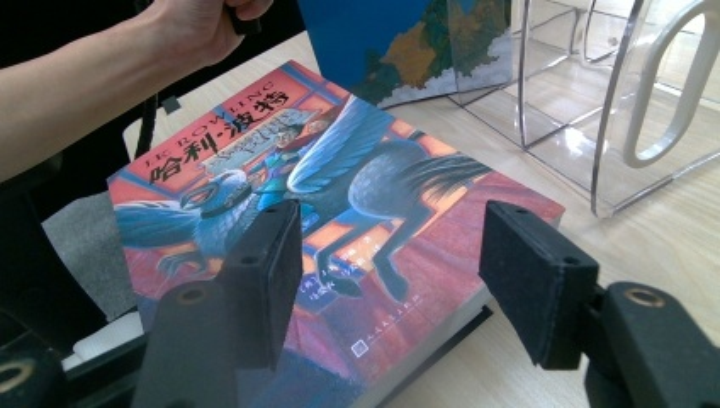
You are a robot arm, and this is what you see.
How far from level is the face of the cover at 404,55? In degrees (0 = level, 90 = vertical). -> 82 deg
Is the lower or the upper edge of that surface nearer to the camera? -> Upper
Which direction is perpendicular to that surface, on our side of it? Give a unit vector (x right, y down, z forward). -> (0.07, 0.63, -0.78)
